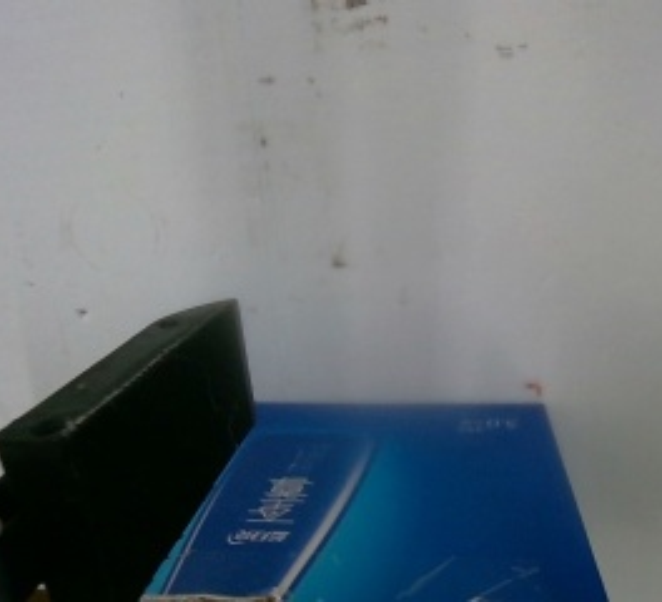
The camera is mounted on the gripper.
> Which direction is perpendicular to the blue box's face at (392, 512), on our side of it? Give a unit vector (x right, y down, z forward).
(-0.05, -0.98, -0.21)
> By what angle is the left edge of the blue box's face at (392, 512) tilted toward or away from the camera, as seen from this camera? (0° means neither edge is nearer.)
away by 5°
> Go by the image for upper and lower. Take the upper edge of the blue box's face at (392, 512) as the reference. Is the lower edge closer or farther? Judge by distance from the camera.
closer
